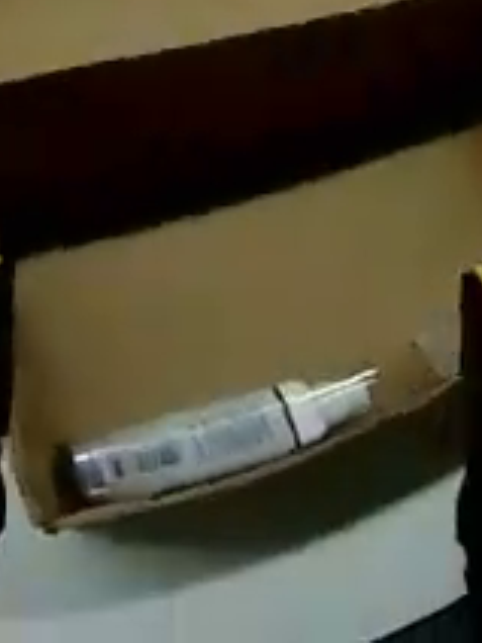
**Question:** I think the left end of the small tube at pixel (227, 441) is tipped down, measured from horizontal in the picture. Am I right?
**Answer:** yep

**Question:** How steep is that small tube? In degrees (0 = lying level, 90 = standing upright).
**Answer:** 2°

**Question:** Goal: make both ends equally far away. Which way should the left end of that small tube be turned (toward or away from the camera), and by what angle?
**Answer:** turn it away from the camera by 11°

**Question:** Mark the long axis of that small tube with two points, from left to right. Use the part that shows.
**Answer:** (68, 480) and (381, 385)

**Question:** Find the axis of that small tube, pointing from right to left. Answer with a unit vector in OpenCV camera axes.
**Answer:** x=-0.92, y=0.28, z=-0.26

